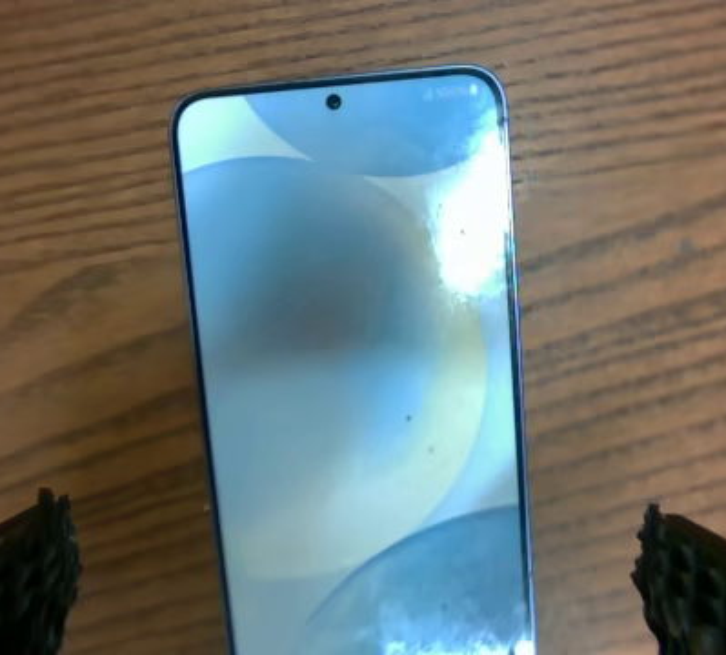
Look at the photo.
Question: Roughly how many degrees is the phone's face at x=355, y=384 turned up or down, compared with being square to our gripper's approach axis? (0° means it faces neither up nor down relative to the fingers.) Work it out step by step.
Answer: Normal (right, down, forward): x=-0.01, y=0.09, z=-1.00
Fingers: x=0.01, y=-0.44, z=0.90
Result: 21 degrees up.

